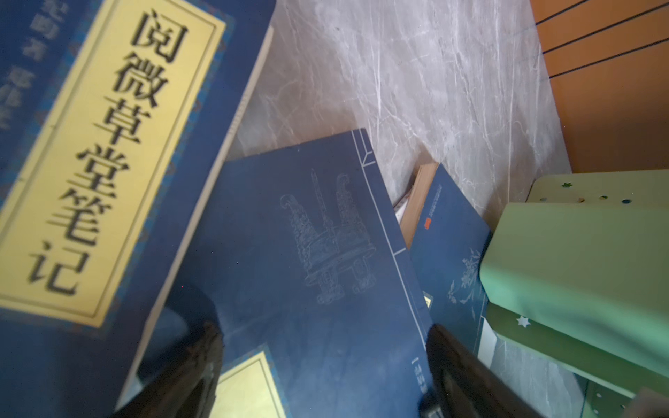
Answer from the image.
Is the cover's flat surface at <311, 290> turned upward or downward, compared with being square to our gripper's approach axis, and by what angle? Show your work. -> Normal (right, down, forward): x=0.45, y=-0.03, z=-0.89
Fingers: x=-0.04, y=-0.46, z=0.89
Result: 29 deg upward
